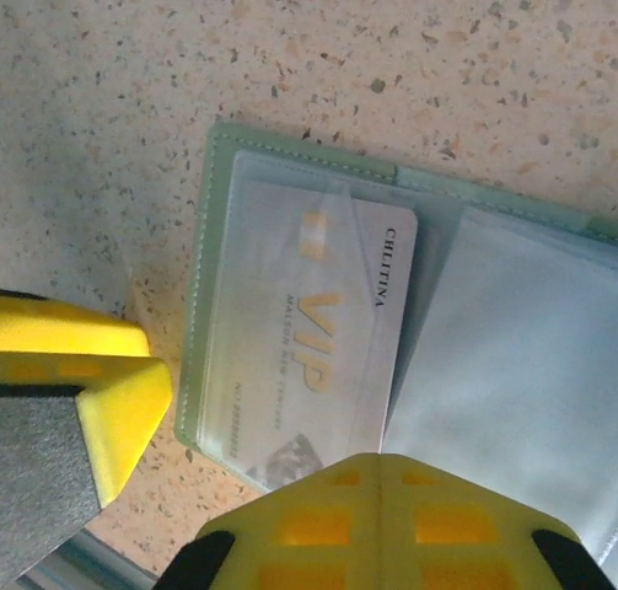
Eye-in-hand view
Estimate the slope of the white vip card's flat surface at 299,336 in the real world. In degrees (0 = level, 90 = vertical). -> 3°
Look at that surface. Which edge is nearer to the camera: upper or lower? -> the upper edge
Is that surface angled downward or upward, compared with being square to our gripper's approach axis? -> upward
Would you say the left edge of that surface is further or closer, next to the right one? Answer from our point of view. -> further
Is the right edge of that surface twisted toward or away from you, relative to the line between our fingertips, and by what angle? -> 28° toward me
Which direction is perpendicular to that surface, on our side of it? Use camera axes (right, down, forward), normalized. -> (-0.59, 0.13, -0.79)
